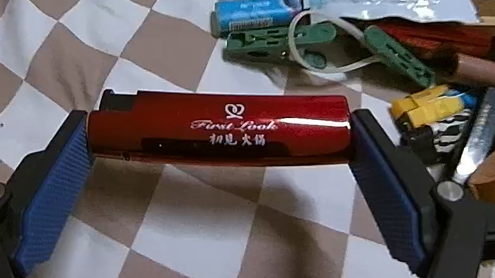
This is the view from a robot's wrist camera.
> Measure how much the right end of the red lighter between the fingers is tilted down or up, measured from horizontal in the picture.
Down by 2°.
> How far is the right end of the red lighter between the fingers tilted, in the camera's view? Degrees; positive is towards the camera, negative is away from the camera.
-2
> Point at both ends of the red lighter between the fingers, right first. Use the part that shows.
column 354, row 131 and column 86, row 122
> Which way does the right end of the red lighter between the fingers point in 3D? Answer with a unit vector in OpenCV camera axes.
(1.00, 0.02, 0.10)
